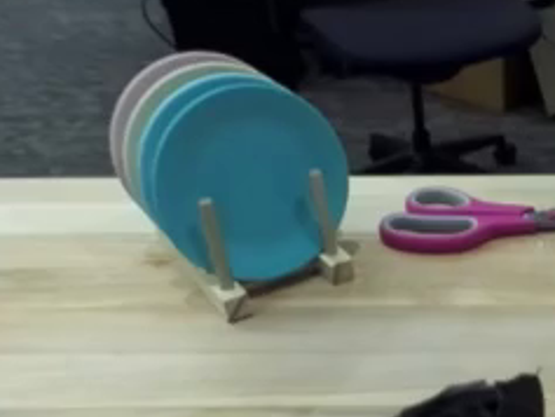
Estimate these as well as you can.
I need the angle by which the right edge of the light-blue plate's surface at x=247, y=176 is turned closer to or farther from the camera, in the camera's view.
Farther from the camera by 20 deg
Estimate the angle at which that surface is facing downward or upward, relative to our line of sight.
Downward by 9 deg
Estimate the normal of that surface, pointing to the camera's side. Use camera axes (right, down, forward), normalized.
x=0.36, y=0.18, z=-0.92
